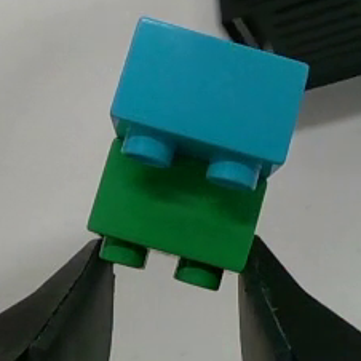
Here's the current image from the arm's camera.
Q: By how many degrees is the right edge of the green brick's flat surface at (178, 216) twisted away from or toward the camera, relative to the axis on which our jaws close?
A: 4° away from the camera
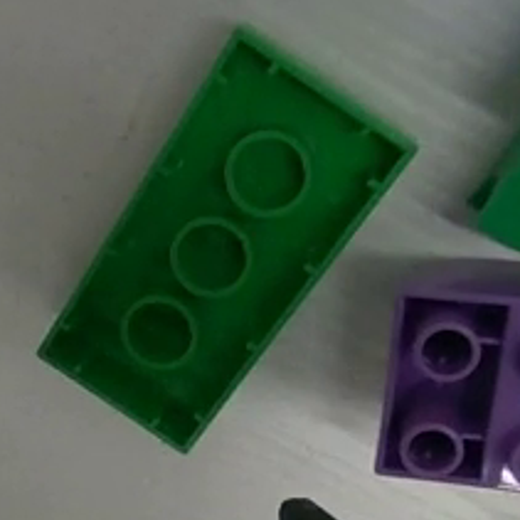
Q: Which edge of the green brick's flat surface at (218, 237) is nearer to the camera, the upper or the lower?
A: The upper edge
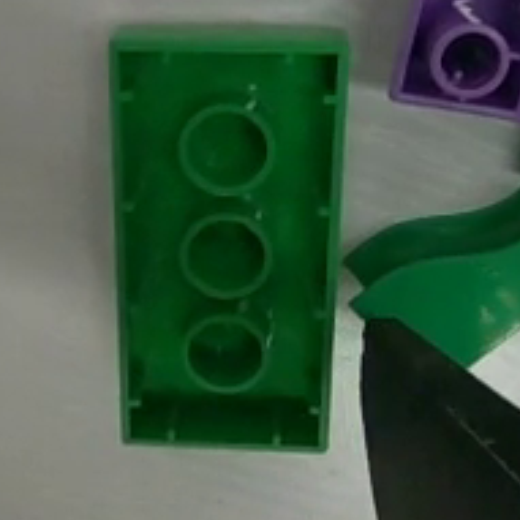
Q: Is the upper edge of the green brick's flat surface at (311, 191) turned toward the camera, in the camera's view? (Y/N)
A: Y
